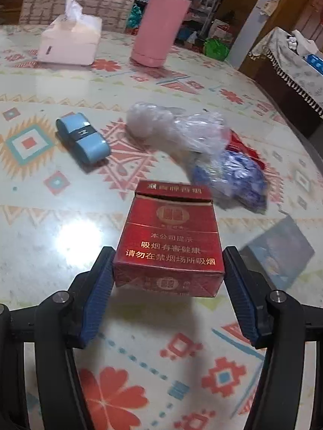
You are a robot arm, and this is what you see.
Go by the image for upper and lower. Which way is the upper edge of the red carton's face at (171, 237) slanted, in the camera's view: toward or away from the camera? Away
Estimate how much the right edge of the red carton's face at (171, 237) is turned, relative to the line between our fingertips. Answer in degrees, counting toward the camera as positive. -5
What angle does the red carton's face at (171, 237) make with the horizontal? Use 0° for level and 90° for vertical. 22°
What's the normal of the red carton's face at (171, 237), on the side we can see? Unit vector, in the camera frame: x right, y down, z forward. x=0.07, y=-0.76, z=-0.64
